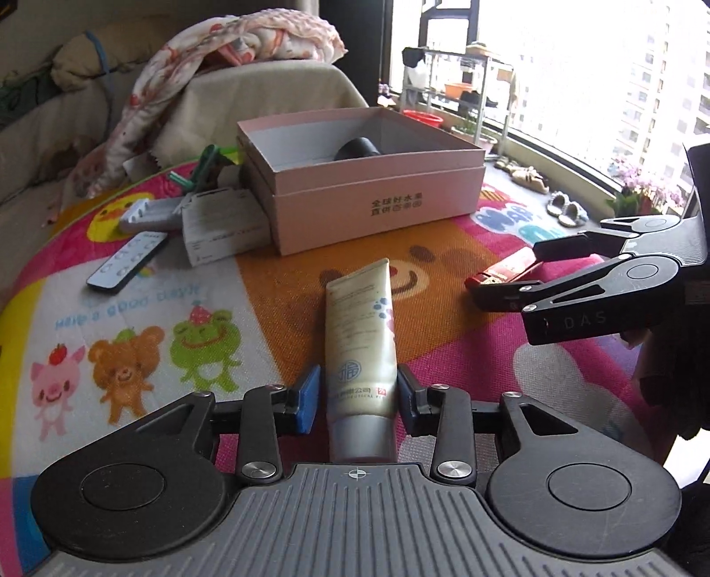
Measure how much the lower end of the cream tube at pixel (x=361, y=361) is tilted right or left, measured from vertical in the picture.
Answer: 1 deg left
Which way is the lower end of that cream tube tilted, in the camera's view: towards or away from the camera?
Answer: towards the camera
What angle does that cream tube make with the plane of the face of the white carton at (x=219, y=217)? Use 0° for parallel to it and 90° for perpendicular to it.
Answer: 1 deg
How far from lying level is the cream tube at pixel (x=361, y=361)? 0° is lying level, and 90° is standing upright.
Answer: 2 deg
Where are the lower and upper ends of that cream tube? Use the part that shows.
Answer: (x=359, y=462) and (x=363, y=258)
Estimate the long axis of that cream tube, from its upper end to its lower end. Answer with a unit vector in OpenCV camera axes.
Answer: (-0.03, 0.69, -0.72)
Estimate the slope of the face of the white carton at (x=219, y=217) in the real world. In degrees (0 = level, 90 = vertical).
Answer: 2 deg
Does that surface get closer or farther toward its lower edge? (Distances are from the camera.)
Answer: closer
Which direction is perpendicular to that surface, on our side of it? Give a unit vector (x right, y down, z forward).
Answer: (0.07, -0.74, -0.67)
